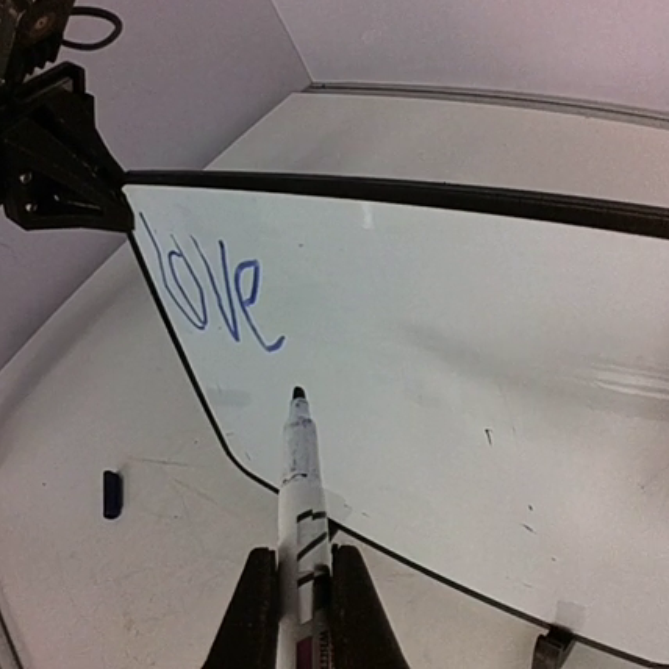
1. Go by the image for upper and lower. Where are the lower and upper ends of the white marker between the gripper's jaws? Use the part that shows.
(303, 668) and (300, 388)
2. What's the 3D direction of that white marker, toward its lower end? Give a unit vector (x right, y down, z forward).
(0.06, 0.47, -0.88)
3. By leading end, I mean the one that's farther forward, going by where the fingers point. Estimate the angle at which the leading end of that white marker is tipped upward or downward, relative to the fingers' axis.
downward by 2 degrees
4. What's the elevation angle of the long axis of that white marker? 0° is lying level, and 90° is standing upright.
18 degrees
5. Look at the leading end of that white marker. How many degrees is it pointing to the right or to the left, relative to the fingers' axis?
to the left by 1 degree
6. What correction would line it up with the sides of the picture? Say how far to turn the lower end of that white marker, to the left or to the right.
turn it to the left by 1 degree
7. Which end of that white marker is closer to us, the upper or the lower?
the lower end
